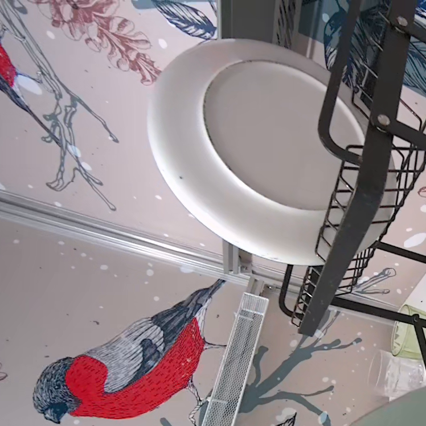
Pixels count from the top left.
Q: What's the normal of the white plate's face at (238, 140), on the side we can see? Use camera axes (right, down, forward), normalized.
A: [0.05, -0.50, -0.86]
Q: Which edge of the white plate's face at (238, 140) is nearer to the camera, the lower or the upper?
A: lower
